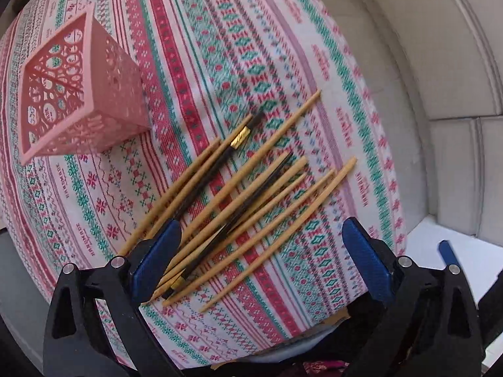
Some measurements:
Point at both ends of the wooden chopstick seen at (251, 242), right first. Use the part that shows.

(333, 170) and (163, 305)

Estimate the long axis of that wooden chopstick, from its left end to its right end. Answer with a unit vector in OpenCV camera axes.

x=0.77, y=-0.64, z=0.01

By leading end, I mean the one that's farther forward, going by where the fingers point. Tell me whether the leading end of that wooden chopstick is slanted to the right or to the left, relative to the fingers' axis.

Right.

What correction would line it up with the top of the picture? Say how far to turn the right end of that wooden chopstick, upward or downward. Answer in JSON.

{"turn": "down", "degrees": 39}

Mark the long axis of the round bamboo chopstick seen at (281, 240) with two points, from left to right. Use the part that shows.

(199, 311) and (355, 157)

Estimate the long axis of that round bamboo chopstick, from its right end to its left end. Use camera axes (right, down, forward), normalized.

x=-0.70, y=0.71, z=0.01

